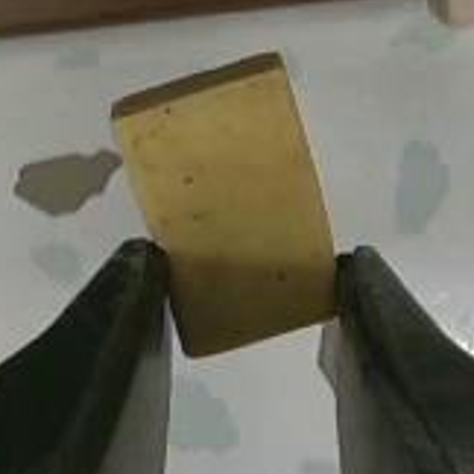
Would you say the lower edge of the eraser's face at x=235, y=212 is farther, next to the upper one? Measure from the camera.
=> yes
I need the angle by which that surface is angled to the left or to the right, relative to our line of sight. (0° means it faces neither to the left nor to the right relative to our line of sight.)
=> 1 deg to the left
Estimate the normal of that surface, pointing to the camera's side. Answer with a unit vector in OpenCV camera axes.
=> [-0.01, 0.27, -0.96]
